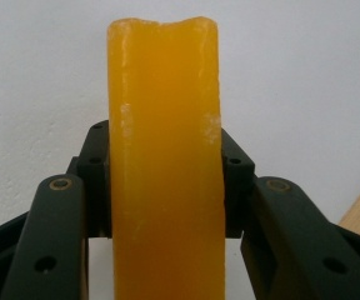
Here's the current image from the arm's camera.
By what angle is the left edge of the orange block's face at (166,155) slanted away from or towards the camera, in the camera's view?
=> Towards by 8°.
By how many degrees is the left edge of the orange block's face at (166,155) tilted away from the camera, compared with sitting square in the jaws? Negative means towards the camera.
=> -2
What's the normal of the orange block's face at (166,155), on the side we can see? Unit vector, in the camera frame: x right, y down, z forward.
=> [0.18, -0.02, -0.98]
